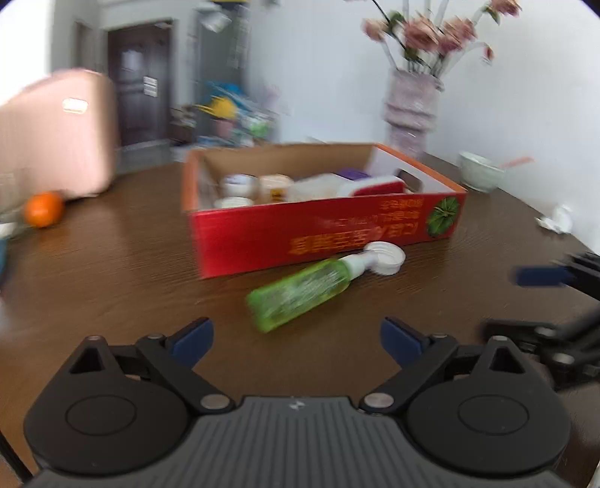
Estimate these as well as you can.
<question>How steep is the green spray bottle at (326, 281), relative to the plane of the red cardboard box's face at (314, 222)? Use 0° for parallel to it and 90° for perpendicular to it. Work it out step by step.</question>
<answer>Ends: left (252, 315); right (400, 244)
Axis, right to left (right, down, forward): x=-0.79, y=0.28, z=-0.55
Other normal: x=0.33, y=0.55, z=-0.77
Result: 18°.</answer>
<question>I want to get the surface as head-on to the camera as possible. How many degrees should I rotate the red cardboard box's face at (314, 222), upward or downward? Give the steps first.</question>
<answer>Normal (right, down, forward): x=0.33, y=0.55, z=-0.77
Result: Turn it up by 32°.</answer>
